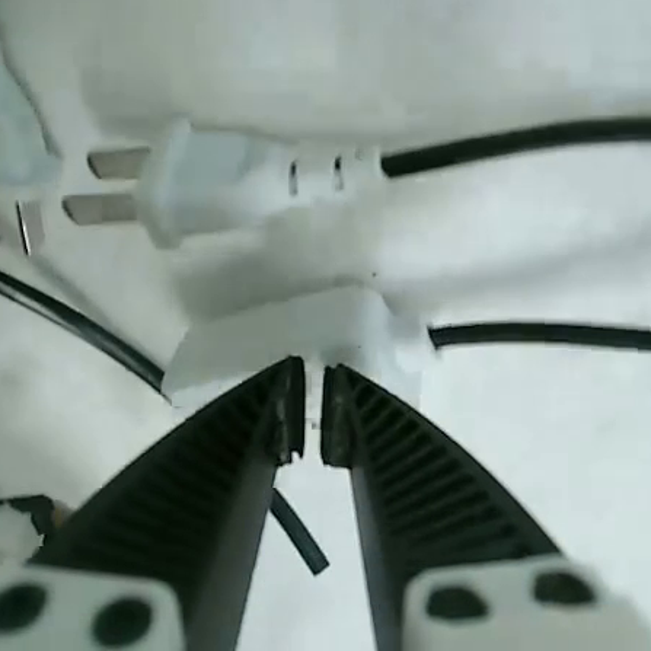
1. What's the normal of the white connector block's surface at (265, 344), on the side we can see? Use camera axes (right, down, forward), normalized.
x=-0.44, y=-0.62, z=-0.66
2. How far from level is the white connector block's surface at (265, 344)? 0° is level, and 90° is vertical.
81 degrees
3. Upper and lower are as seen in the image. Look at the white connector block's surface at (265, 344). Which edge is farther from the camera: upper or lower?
Upper
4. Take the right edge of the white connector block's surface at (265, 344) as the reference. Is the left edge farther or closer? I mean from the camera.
Farther
